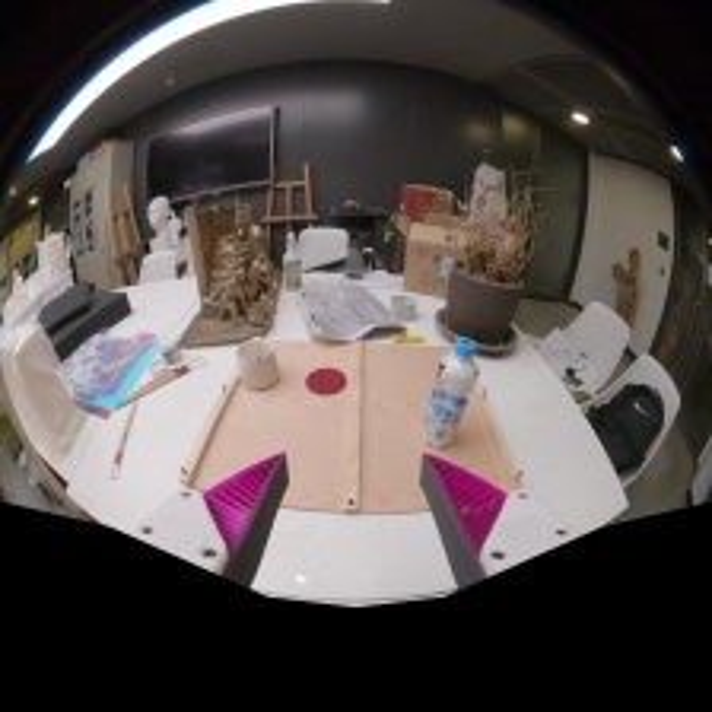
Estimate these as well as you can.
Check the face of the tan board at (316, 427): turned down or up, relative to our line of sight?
up
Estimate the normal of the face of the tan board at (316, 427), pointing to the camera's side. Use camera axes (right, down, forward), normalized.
[0.03, -0.82, -0.57]
